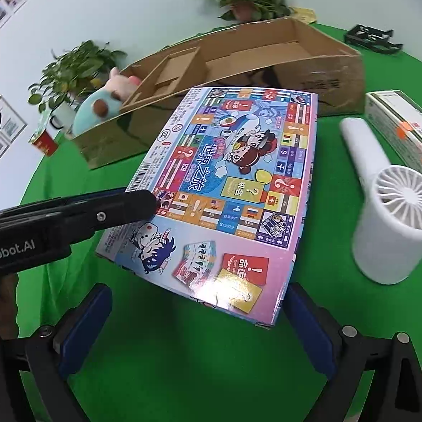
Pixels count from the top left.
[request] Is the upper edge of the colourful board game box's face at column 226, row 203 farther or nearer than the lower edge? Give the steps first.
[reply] Normal (right, down, forward): [-0.25, -0.44, -0.86]
Result: farther
